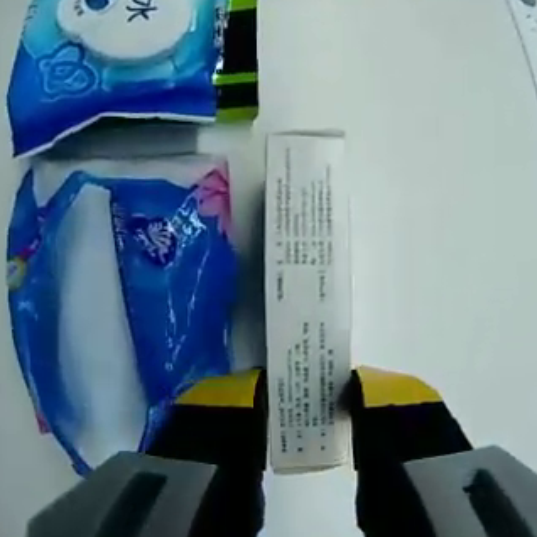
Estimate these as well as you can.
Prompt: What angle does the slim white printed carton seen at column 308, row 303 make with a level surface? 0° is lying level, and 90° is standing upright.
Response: 1 degree

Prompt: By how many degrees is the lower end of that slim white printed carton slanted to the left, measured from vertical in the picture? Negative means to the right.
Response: 0

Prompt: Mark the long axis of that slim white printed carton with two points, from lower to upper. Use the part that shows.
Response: column 307, row 474 and column 308, row 130

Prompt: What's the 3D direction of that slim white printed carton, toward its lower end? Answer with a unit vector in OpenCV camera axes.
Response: x=-0.01, y=1.00, z=-0.03

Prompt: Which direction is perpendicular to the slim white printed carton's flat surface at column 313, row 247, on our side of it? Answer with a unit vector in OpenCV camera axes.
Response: x=-0.03, y=0.03, z=-1.00

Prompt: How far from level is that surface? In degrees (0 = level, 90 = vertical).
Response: 8 degrees

